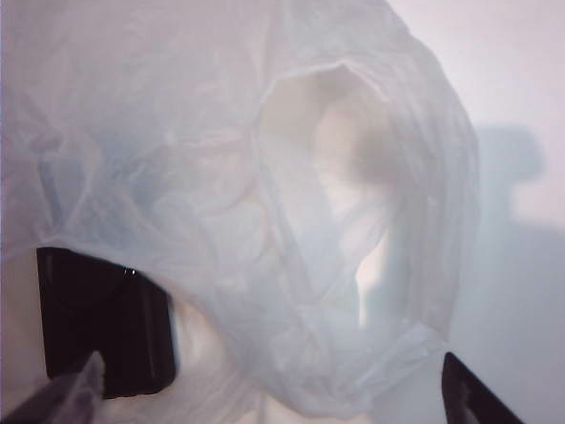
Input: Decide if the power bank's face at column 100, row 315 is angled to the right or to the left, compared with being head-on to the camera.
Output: to the left
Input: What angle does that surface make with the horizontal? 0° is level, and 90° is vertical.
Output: 2 deg
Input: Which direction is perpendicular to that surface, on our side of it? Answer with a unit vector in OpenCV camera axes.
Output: (-0.32, -0.09, -0.94)
